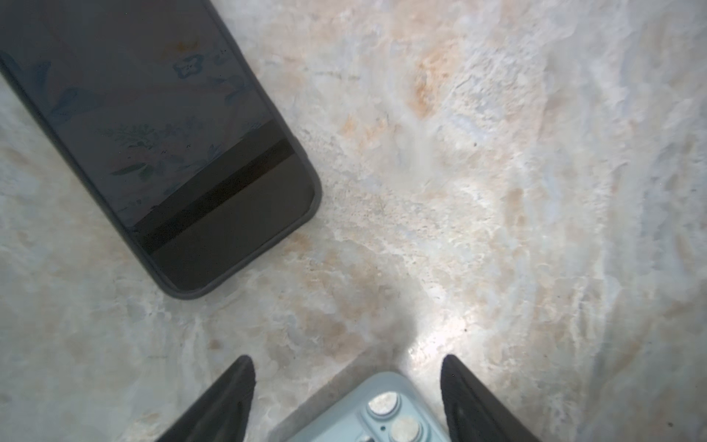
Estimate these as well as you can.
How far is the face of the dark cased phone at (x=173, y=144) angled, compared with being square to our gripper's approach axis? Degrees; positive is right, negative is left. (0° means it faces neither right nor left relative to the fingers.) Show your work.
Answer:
Normal (right, down, forward): x=0.08, y=0.04, z=-1.00
Fingers: x=-0.04, y=-0.43, z=0.90
Result: 3
